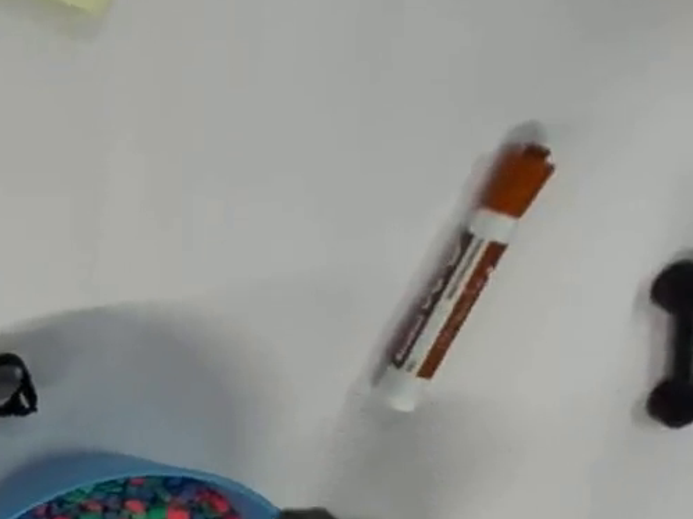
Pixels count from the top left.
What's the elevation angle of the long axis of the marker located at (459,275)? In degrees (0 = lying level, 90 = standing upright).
0 deg
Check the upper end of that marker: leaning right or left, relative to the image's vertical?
Right
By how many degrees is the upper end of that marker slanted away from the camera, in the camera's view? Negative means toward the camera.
-10
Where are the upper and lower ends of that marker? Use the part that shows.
(540,132) and (385,405)
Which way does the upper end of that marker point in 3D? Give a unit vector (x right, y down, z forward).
x=0.39, y=-0.90, z=-0.20
